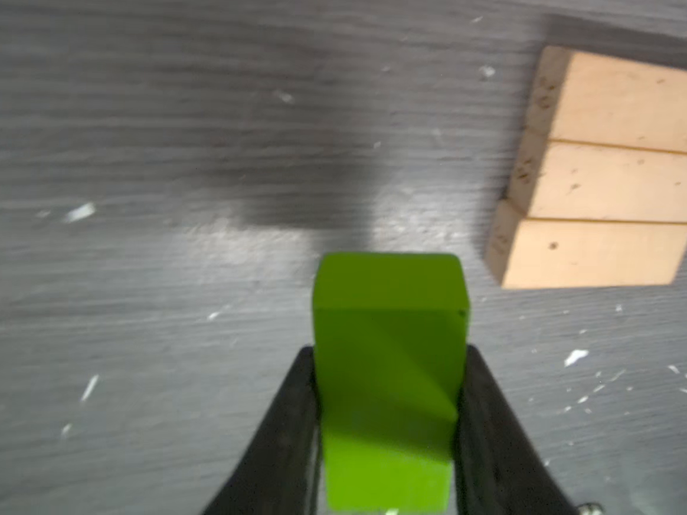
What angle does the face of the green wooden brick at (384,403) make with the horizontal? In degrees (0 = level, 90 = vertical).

14°

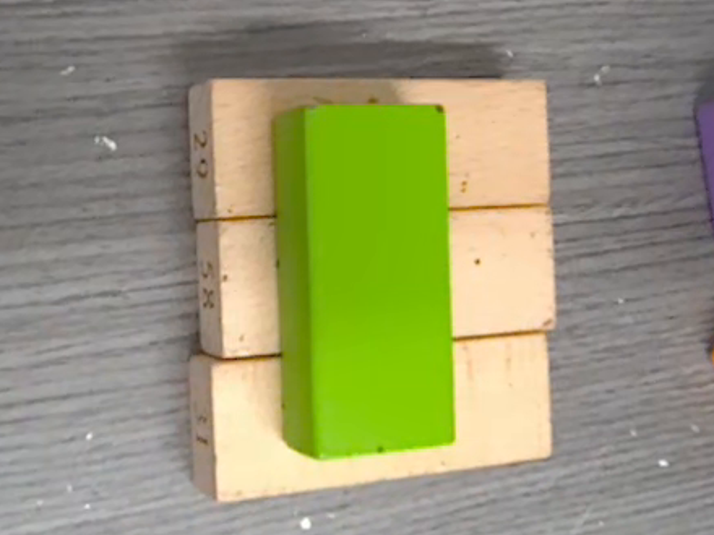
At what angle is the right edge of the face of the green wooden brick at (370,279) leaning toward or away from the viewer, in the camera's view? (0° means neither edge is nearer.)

27° away

